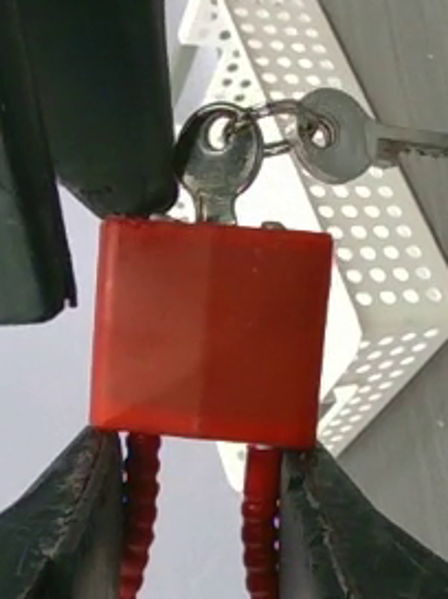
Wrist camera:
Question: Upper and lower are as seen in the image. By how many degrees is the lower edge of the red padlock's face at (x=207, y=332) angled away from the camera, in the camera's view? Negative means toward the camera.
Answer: 5

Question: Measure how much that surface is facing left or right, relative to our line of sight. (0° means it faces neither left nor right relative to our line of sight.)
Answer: Left by 4°

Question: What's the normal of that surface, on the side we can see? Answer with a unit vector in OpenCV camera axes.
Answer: (-0.05, 0.06, -1.00)

